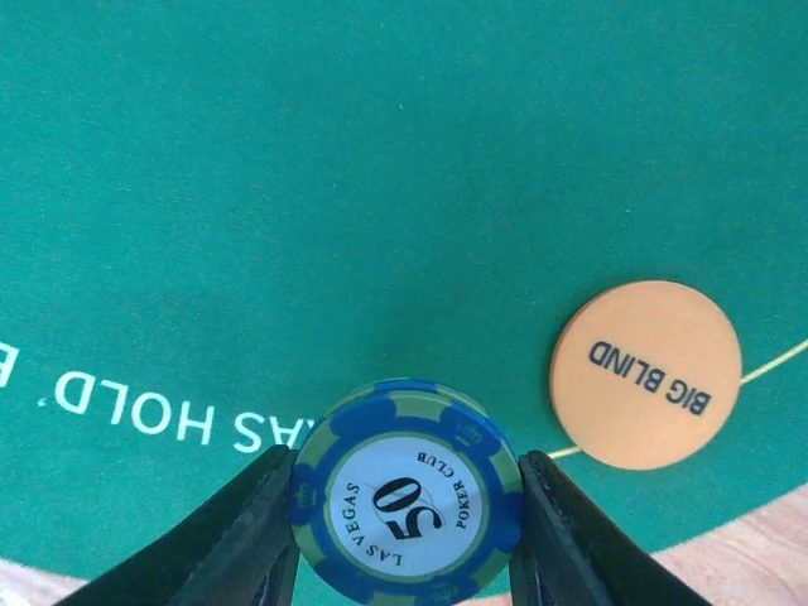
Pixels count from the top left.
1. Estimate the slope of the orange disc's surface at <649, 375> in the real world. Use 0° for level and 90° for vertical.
2°
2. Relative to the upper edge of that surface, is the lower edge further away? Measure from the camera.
yes
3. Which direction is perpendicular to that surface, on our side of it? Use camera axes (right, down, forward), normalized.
x=0.04, y=0.13, z=-0.99
